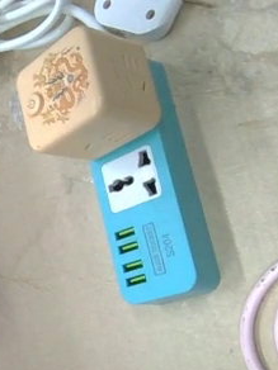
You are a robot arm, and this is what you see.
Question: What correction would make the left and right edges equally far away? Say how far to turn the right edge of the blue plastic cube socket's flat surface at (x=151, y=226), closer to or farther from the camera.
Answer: Turn it farther from the camera by 27 deg.

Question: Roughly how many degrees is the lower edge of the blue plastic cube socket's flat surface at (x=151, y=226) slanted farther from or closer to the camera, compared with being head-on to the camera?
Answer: Closer to the camera by 5 deg.

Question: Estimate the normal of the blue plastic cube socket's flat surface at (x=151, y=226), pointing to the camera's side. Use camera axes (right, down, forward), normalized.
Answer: x=-0.47, y=-0.13, z=-0.87

